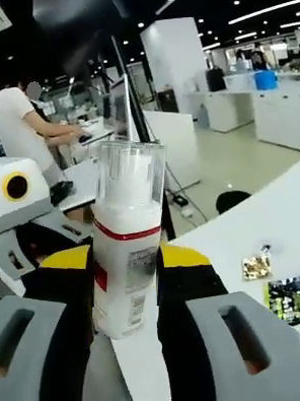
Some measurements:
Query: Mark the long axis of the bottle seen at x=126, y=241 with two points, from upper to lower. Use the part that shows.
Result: x=134, y=142 and x=116, y=338
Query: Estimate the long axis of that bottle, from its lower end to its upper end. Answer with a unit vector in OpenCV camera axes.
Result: [0.10, -0.96, -0.28]
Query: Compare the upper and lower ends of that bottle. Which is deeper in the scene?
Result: Lower
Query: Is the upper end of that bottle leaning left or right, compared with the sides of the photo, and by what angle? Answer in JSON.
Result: {"direction": "right", "degrees": 6}
